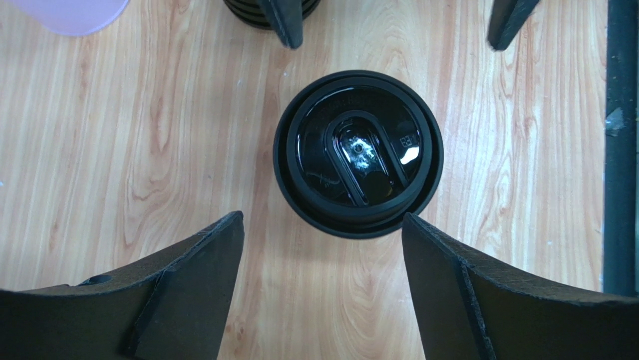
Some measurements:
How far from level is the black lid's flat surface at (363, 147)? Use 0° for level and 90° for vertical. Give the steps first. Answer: Normal (right, down, forward): x=-0.08, y=-0.14, z=-0.99
Up: x=-0.09, y=-0.11, z=-0.99
Result: 2 deg
